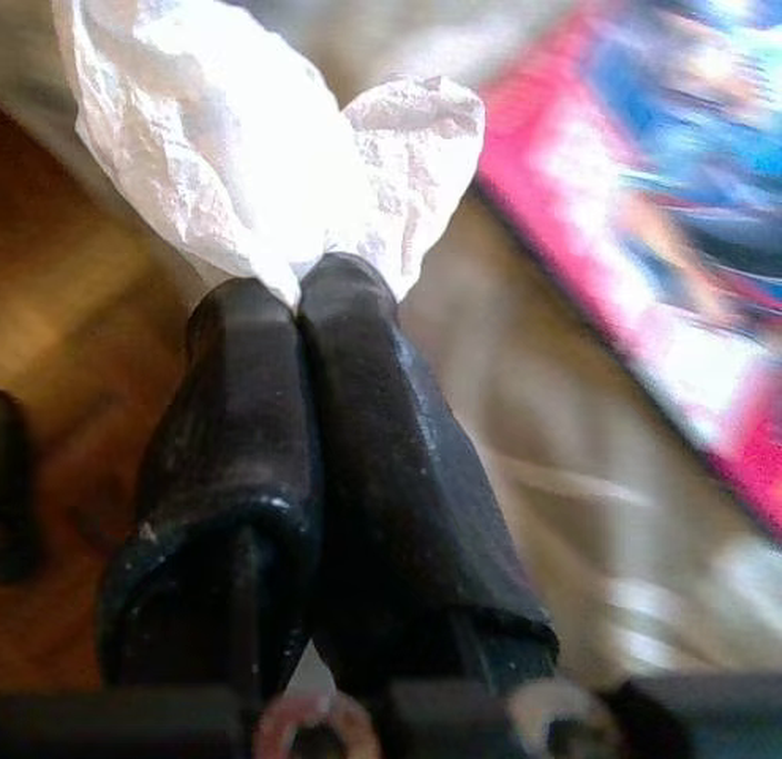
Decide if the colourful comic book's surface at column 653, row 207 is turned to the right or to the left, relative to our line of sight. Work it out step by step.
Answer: Normal (right, down, forward): (0.23, 0.04, -0.97)
Result: Right
